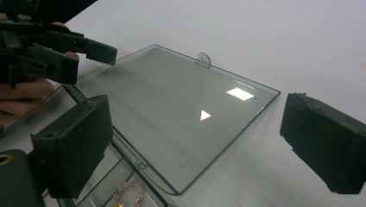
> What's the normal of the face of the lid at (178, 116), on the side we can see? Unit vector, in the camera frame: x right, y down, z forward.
(-0.29, -0.58, -0.76)
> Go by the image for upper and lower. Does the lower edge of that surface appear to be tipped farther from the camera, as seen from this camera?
no
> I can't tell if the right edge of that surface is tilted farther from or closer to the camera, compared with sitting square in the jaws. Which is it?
closer to the camera
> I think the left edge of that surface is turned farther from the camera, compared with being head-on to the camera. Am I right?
yes
